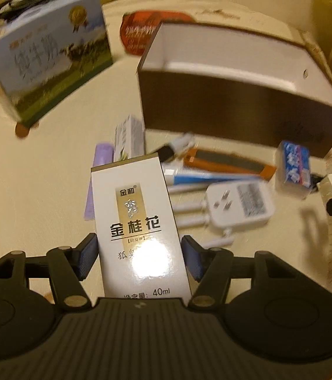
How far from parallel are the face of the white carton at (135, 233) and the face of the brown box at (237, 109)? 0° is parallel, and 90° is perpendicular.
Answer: 87°
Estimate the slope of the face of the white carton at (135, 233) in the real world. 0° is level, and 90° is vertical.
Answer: 4°
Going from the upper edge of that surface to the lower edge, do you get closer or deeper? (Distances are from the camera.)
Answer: Closer
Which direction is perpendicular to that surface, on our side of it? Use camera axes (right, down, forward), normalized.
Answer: x=-0.05, y=-0.42, z=-0.90
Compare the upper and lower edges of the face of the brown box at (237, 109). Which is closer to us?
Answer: The upper edge
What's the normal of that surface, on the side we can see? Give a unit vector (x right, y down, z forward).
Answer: x=-0.16, y=0.87, z=-0.46
